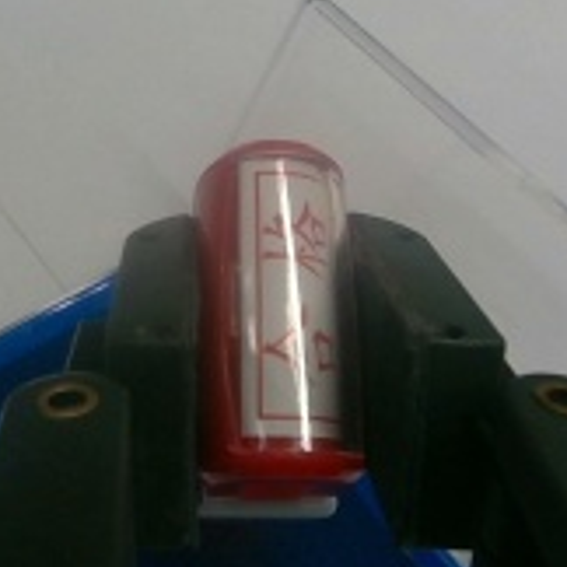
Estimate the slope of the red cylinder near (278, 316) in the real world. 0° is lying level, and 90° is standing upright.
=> 12 deg.
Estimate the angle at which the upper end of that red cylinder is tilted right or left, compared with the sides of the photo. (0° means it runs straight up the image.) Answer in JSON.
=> {"direction": "left", "degrees": 1}
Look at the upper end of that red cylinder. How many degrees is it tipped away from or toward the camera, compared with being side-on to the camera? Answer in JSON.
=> {"direction": "away", "degrees": 18}
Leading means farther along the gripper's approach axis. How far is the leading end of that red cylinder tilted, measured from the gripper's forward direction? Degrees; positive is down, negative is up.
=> -50
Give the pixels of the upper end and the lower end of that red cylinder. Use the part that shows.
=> (275, 142) and (280, 499)
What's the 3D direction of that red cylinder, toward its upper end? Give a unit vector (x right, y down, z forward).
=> (-0.01, -0.94, 0.33)
